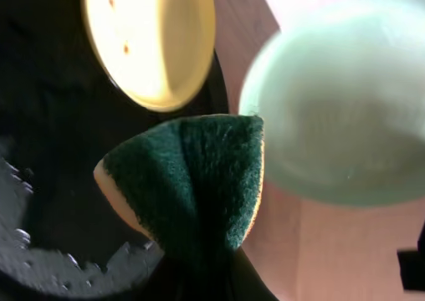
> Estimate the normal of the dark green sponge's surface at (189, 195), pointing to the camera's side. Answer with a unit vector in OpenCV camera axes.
[-0.02, -0.37, -0.93]
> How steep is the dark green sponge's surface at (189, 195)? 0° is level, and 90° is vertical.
64°.
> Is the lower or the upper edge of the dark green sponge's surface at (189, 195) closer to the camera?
The lower edge.
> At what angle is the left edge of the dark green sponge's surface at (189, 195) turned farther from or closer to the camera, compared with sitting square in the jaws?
Farther from the camera by 3°.
